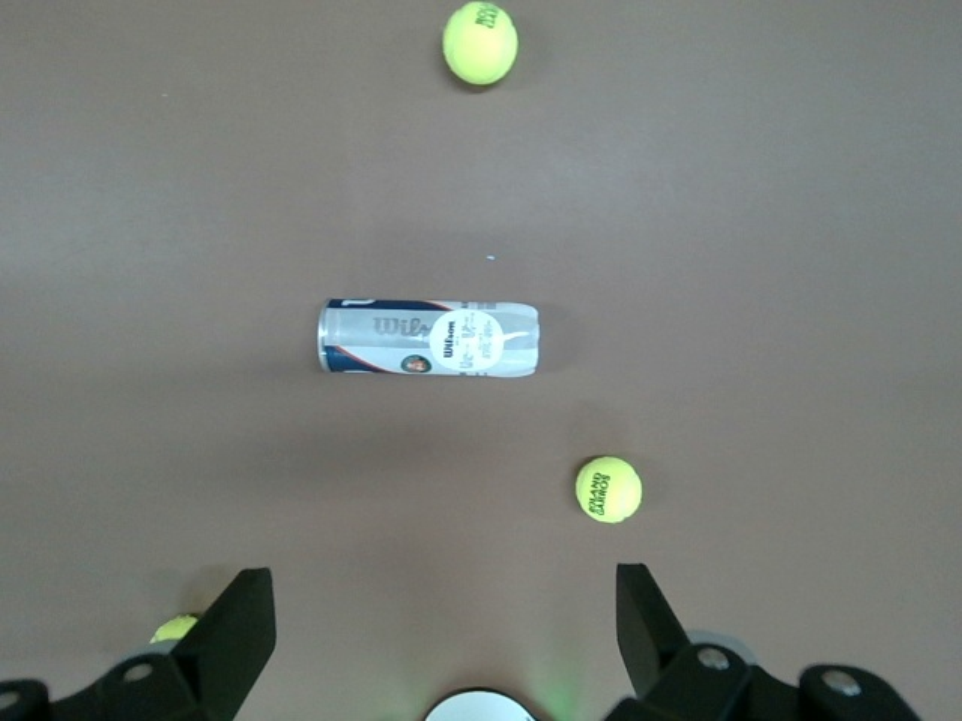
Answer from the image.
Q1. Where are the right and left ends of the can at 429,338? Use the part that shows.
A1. 538,341 and 317,335

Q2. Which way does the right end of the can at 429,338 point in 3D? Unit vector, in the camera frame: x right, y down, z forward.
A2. x=1.00, y=0.03, z=0.01

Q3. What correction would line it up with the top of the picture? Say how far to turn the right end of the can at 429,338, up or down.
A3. turn it 2° up

